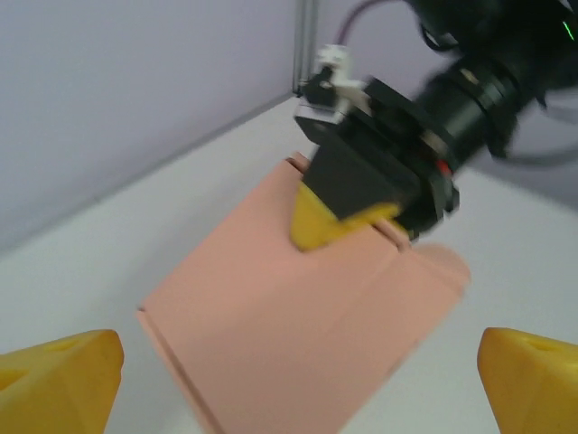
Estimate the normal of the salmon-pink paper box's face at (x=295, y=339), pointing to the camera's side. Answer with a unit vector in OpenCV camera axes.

x=-0.26, y=-0.37, z=-0.89

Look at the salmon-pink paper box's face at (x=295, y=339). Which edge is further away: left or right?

Left.

